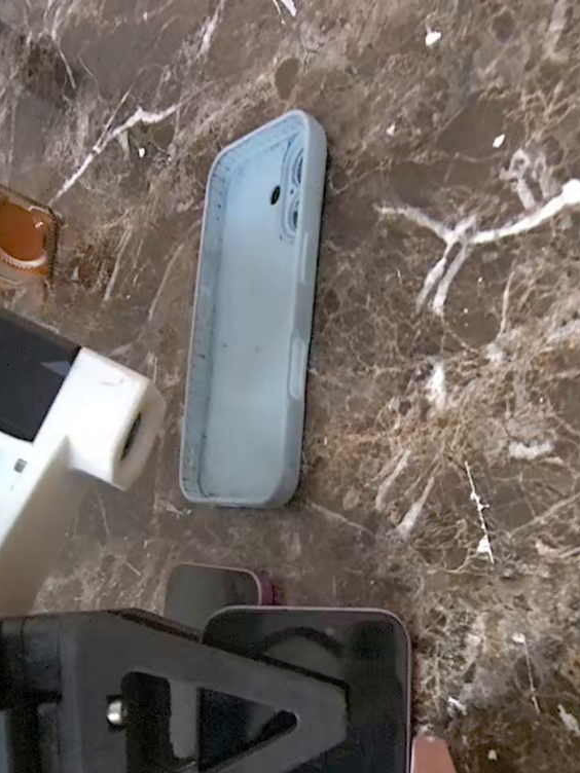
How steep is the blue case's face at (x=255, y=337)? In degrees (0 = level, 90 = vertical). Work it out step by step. Normal (right, down, forward): [-0.77, -0.25, -0.59]
Up: [-0.76, -0.25, -0.60]
Result: 1°
